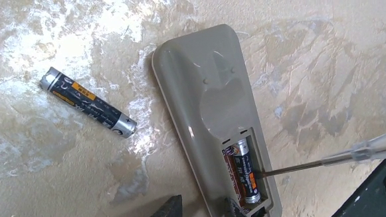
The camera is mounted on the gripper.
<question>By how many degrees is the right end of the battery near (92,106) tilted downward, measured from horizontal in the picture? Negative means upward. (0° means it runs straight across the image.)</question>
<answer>32</answer>
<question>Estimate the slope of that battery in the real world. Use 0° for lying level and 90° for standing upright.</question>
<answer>1°</answer>
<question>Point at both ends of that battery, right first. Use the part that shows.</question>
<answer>(134,132) and (43,75)</answer>
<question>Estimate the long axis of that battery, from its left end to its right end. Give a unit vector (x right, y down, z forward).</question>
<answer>[0.73, 0.57, 0.38]</answer>
